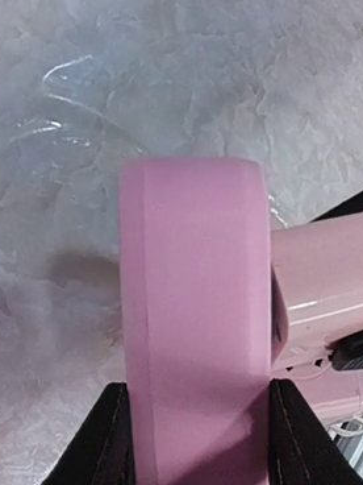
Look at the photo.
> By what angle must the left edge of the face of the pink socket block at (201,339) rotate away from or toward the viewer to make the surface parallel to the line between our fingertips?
turn it away from the viewer by 2°
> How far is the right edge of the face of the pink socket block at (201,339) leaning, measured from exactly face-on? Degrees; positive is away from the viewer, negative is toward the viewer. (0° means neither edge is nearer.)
3
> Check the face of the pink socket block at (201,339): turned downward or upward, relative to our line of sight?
downward
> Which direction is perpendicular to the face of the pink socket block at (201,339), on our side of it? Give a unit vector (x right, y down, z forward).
(0.01, 0.12, -0.99)
